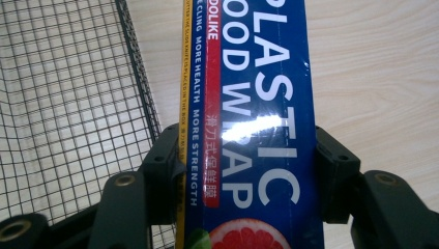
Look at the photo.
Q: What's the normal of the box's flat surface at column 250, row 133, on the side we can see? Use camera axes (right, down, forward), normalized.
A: [0.12, -0.24, -0.96]
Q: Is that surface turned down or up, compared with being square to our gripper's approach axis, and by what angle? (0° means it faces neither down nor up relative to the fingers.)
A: Up by 32°.
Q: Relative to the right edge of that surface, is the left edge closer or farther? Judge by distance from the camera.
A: Closer.
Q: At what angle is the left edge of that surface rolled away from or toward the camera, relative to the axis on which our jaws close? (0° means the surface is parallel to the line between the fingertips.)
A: Toward the camera by 7°.
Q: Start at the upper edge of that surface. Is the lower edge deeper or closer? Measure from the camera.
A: Closer.
